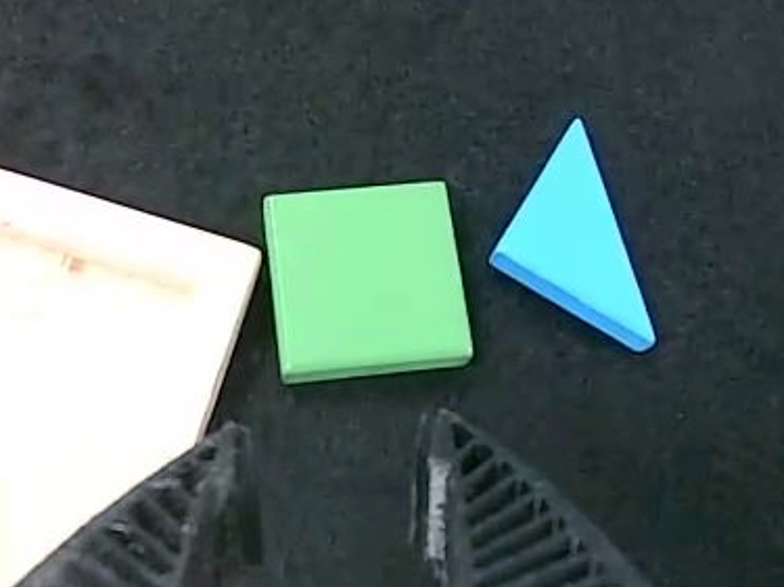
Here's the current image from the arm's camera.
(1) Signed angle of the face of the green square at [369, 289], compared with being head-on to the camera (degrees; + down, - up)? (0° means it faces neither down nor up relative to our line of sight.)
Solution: -19
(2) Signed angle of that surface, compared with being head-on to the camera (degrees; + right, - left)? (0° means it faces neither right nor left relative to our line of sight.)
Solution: 5
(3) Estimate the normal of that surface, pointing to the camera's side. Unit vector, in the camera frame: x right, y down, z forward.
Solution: [0.11, -0.32, -0.94]
